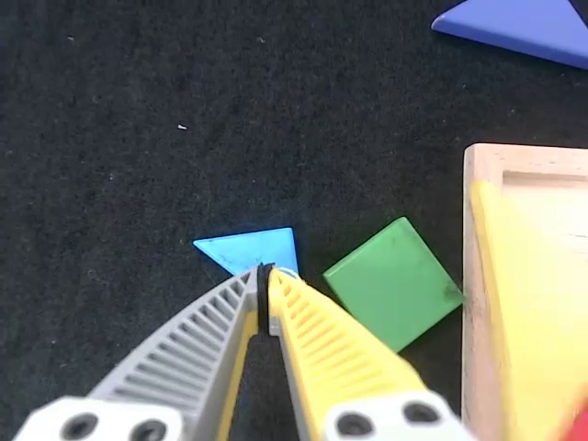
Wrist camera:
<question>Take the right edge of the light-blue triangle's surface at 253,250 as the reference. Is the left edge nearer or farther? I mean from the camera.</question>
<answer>farther</answer>
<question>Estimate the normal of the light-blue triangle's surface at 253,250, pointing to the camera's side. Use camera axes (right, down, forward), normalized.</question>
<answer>(-0.09, -0.07, -0.99)</answer>
